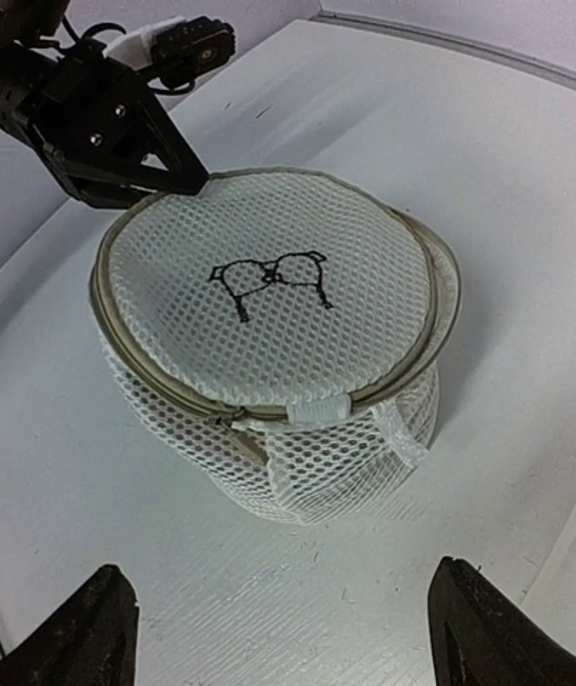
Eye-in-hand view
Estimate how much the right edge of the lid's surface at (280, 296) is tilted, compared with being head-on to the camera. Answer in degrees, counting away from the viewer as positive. 1
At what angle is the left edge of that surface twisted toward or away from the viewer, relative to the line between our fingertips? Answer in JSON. {"direction": "toward", "degrees": 1}
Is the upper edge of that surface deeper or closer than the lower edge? deeper
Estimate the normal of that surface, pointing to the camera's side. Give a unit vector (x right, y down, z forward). [0.02, -0.56, -0.83]
